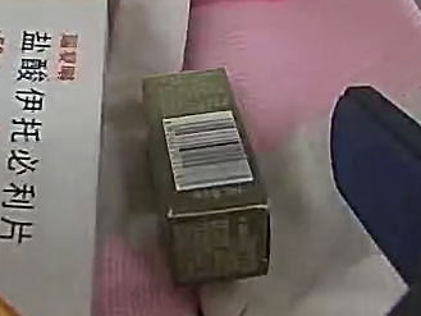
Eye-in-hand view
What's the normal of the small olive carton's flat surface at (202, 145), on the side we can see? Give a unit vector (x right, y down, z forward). (-0.10, -0.76, -0.64)
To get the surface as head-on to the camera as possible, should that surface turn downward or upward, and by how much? Turn it 51 degrees down
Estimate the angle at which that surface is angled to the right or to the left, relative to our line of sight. 10 degrees left
